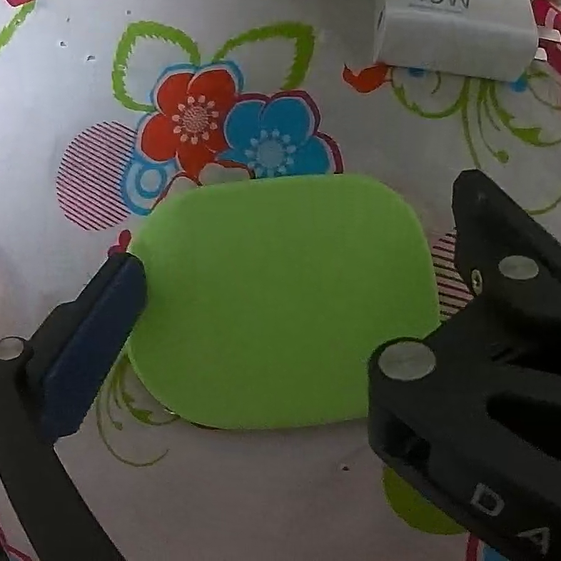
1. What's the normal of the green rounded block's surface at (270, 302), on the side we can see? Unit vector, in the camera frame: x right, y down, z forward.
(-0.02, -0.07, -1.00)
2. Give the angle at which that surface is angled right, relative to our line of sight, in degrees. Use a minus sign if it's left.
-3
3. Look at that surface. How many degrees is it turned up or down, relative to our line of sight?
1 degree up
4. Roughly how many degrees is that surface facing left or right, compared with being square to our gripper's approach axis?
4 degrees right
